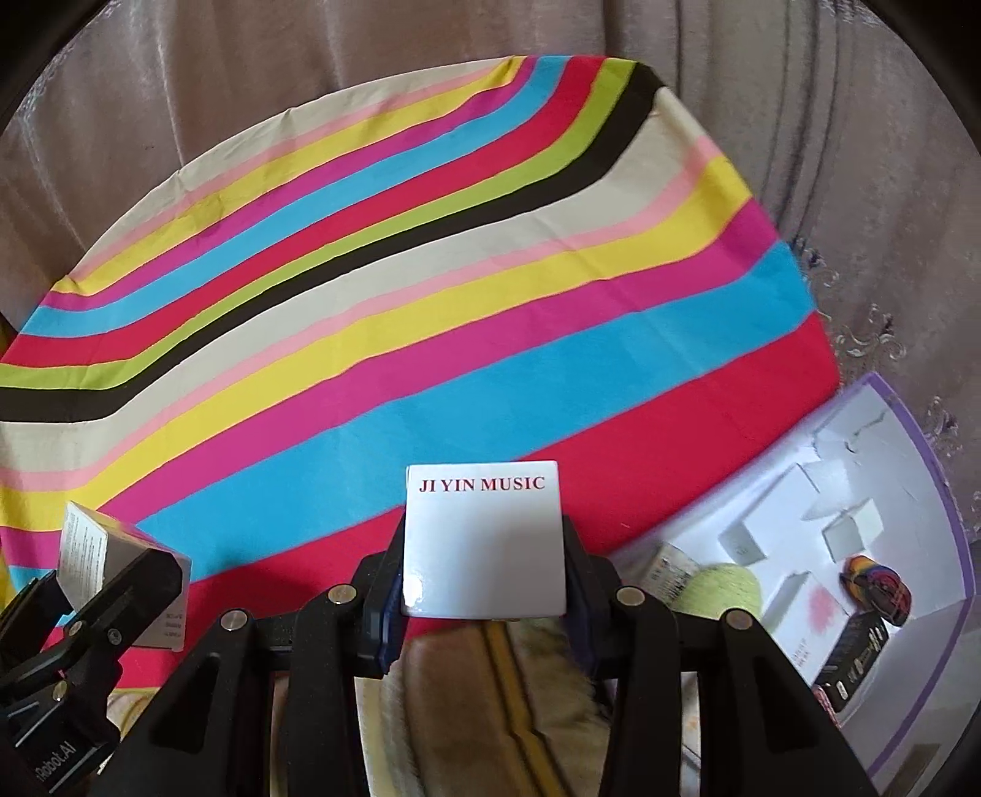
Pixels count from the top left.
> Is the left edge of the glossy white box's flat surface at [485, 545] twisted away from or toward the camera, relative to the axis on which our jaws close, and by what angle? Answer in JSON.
{"direction": "away", "degrees": 4}
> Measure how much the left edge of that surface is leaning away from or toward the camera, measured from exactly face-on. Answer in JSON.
{"direction": "away", "degrees": 4}
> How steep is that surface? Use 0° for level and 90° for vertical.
7 deg.
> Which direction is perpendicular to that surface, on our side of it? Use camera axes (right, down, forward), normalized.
[-0.05, -0.48, -0.87]
